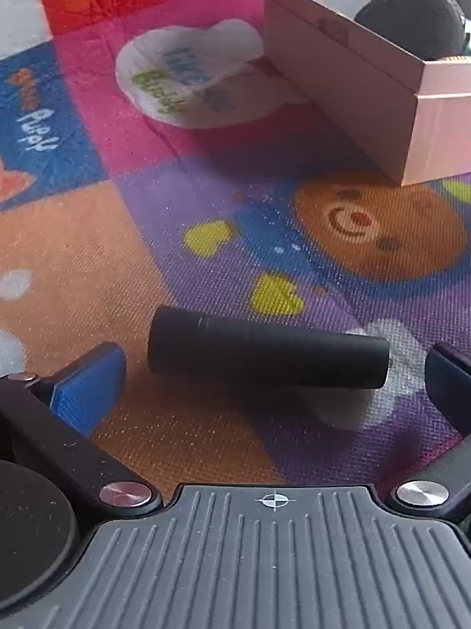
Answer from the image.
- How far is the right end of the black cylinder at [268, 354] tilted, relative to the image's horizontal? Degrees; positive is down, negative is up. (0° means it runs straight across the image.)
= 7
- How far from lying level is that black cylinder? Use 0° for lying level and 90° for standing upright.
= 8°
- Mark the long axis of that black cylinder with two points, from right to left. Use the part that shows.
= [388, 367] and [148, 337]
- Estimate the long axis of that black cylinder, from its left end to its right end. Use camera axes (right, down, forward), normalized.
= [0.99, 0.14, 0.02]
